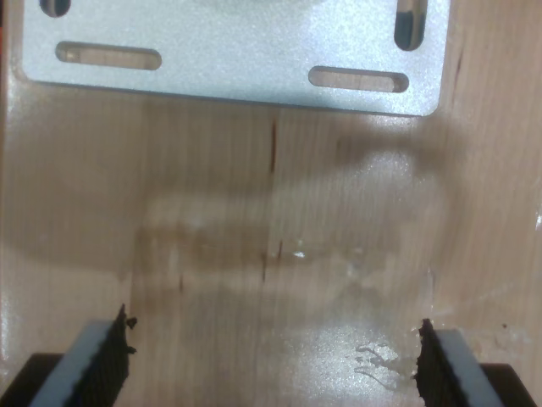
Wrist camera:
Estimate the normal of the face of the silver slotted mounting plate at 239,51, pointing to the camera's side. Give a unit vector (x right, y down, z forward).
[0.04, 0.19, -0.98]
